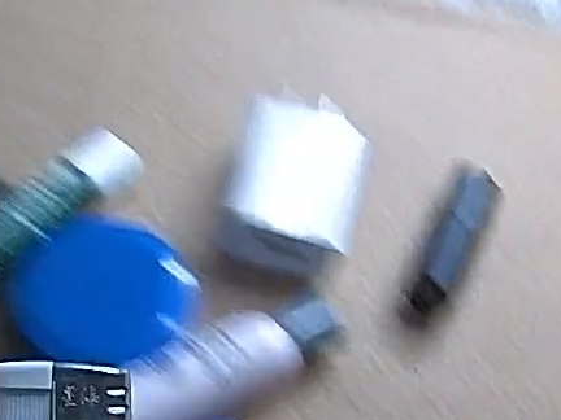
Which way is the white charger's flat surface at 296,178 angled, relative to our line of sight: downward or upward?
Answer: Upward.
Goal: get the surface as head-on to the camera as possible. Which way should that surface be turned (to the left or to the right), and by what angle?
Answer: Turn it 13° to the left.
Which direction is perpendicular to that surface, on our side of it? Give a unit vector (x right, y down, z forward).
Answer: x=0.17, y=-0.57, z=-0.81
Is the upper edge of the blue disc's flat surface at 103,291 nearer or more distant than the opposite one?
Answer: More distant.
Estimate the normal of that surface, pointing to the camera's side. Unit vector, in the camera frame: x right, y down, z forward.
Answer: x=0.17, y=-0.58, z=-0.80
